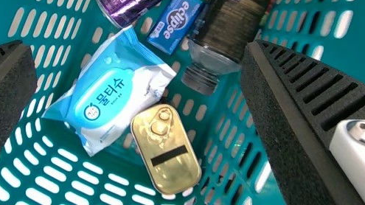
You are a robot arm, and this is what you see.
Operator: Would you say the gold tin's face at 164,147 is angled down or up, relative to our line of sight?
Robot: down
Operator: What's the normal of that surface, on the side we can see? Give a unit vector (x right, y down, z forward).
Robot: x=0.09, y=0.26, z=-0.96
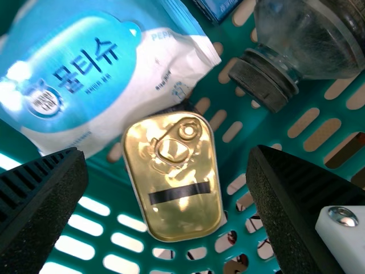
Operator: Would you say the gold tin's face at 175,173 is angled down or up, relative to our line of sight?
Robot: down
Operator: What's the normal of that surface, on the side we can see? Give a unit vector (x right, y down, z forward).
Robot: x=0.10, y=0.41, z=-0.91
